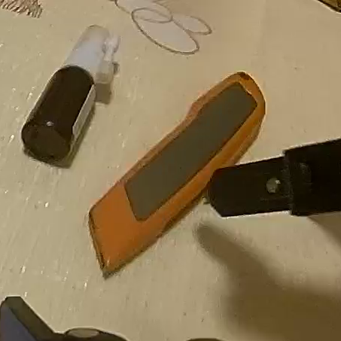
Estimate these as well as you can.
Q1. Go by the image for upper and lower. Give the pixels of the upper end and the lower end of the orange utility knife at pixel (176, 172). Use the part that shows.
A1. (255, 80) and (91, 260)

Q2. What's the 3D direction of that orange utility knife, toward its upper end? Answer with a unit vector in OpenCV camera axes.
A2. [0.54, -0.56, 0.63]

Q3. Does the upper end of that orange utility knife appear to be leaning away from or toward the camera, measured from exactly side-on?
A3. away

